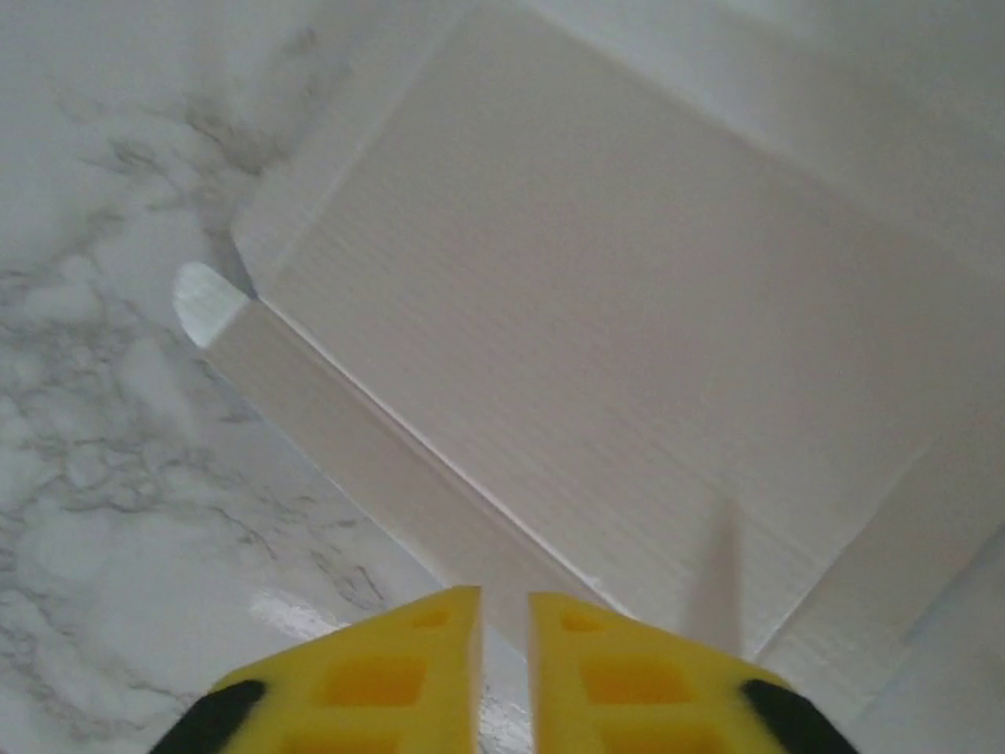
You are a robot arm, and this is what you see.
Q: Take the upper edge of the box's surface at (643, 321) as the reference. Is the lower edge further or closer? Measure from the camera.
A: Closer
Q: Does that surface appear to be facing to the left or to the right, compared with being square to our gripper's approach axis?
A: Left
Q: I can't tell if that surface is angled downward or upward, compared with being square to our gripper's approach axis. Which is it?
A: Up
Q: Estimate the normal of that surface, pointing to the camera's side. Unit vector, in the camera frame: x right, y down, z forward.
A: (-0.22, -0.15, -0.97)
